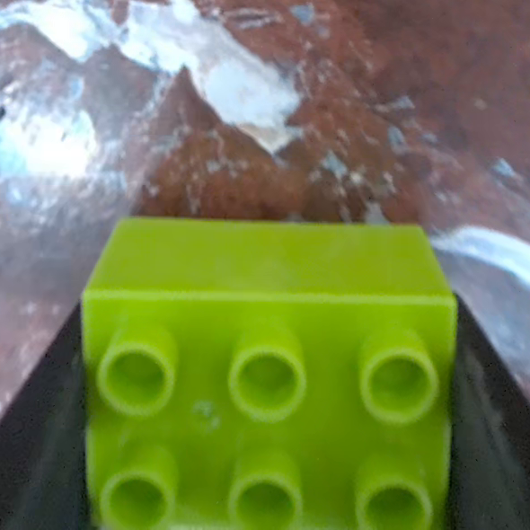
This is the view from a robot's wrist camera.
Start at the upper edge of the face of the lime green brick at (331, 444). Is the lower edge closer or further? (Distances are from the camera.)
further

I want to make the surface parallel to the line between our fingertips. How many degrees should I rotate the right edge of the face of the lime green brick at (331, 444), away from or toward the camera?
turn it 1 degree away from the camera

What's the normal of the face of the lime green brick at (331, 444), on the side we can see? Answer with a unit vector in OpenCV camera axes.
x=-0.01, y=0.41, z=-0.91

